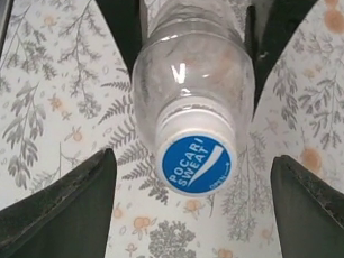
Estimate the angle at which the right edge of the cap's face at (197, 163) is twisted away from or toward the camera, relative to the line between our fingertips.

away by 5 deg

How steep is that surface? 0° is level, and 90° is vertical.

50 deg

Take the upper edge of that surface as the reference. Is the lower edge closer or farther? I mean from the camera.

farther

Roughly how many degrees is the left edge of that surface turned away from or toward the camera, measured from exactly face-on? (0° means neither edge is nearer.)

toward by 5 deg

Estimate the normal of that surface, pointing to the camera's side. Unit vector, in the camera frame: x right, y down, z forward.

[0.03, 0.51, -0.86]

